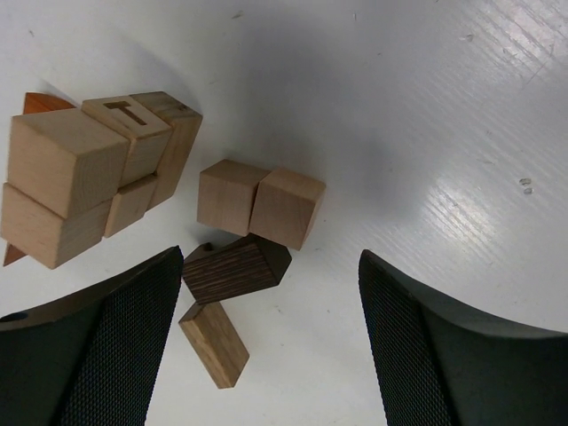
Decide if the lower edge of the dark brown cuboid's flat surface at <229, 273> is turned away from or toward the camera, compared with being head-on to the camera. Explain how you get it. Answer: Normal (right, down, forward): (-0.27, 0.38, -0.89)
Result: away
